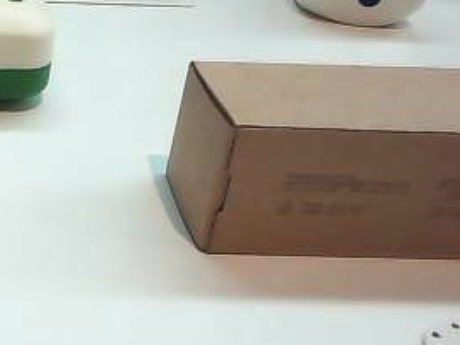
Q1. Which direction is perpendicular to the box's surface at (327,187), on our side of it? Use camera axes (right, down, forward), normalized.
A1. [0.32, 0.52, -0.79]

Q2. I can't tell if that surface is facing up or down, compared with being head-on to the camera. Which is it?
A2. Down.

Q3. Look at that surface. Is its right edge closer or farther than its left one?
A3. Farther.

